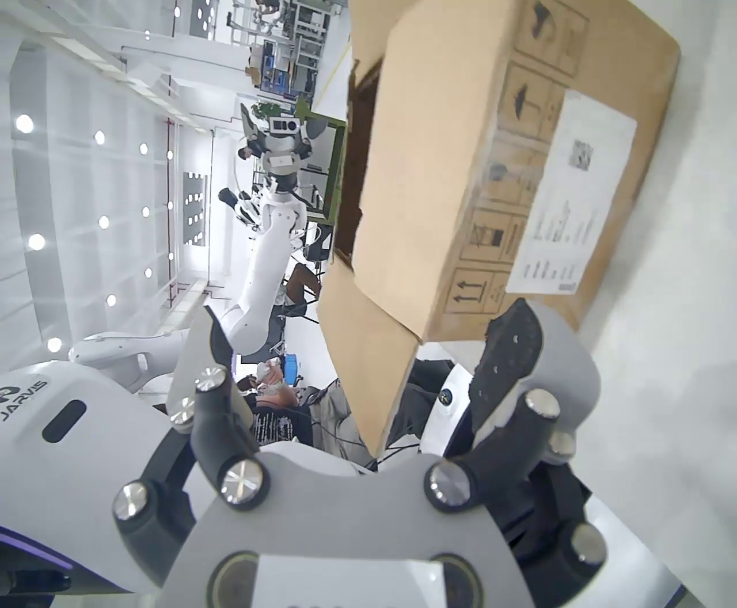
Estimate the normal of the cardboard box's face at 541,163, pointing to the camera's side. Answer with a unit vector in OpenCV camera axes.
[0.32, 0.42, -0.85]

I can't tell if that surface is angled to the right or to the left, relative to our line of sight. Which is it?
to the right

